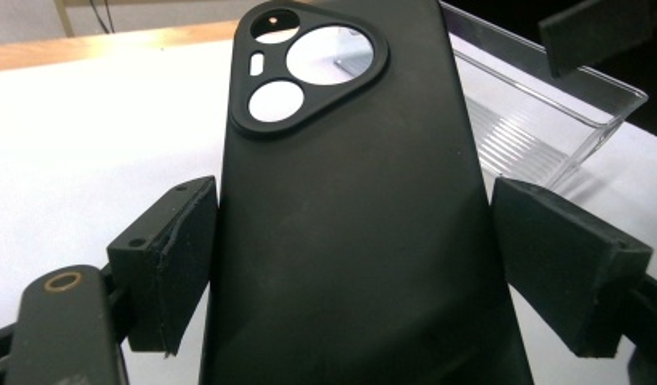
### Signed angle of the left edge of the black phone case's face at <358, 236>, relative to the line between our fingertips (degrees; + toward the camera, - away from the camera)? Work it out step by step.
Normal (right, down, forward): [-0.05, -0.35, -0.93]
Line between the fingertips: [1.00, 0.00, 0.03]
Result: -5

